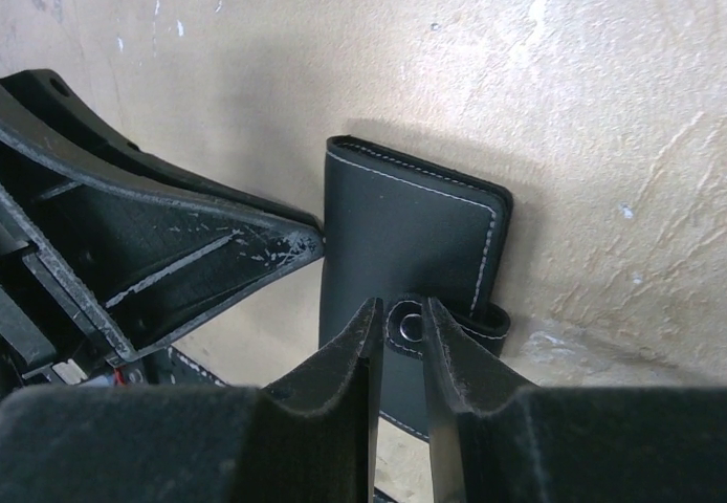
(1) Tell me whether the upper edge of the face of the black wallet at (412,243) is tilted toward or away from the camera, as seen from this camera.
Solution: toward
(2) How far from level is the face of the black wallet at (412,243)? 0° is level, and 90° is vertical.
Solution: 8 deg
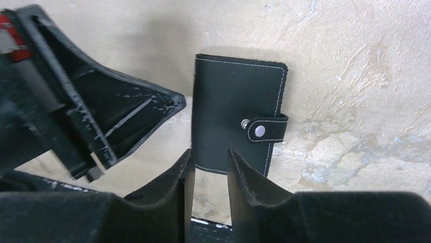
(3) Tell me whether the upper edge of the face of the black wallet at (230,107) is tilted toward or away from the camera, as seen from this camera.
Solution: toward
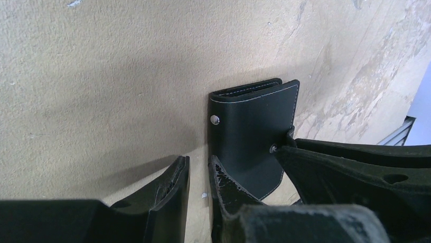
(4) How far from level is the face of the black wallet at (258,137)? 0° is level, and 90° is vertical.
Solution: 1 deg
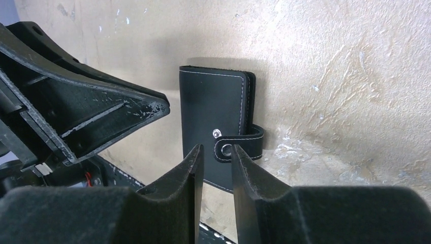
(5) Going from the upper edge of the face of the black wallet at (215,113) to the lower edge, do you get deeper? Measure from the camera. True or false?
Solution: true
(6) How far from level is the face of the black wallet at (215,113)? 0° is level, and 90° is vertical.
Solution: 1 deg
